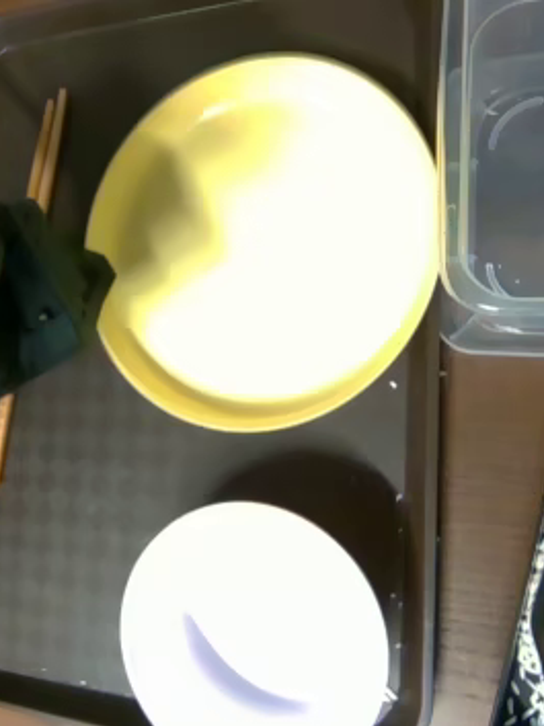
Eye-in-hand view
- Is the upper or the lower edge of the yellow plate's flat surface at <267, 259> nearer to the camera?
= lower
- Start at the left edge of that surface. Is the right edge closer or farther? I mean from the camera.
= closer
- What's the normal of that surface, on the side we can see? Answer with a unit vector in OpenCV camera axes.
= (-0.26, -0.07, -0.96)
